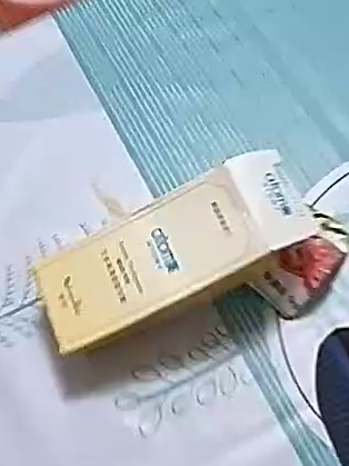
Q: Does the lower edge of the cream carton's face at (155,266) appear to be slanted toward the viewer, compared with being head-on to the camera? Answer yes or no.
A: yes
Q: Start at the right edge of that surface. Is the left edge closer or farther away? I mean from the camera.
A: farther away
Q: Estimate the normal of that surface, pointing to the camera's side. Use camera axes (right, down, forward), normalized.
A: x=-0.26, y=-0.25, z=-0.93
